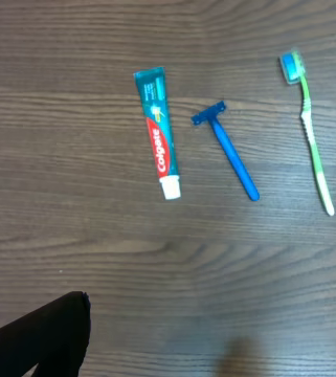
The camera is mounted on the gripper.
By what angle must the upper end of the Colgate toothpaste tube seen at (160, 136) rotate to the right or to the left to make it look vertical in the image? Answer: Turn it right by 10°.
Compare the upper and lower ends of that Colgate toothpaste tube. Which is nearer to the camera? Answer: Lower.
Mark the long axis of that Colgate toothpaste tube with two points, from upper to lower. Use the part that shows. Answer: (148, 68) and (172, 199)
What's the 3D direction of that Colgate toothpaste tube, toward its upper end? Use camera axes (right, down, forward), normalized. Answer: x=-0.17, y=-0.97, z=0.20
